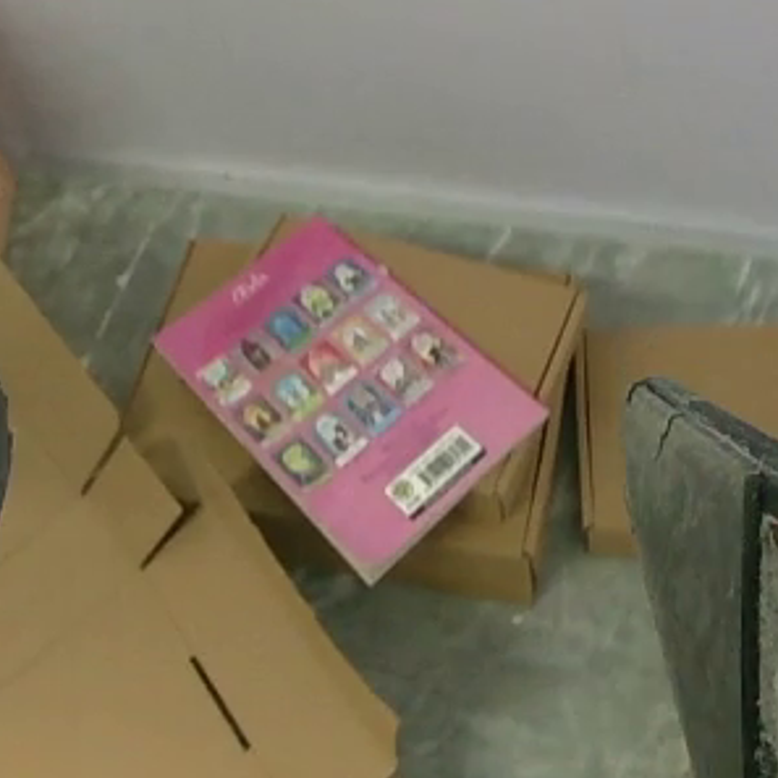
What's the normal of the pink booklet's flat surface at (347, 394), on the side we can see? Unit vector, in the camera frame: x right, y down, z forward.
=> [-0.15, -0.48, -0.86]
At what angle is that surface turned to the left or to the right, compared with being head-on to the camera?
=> 12 degrees left
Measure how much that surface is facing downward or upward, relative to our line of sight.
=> 29 degrees up
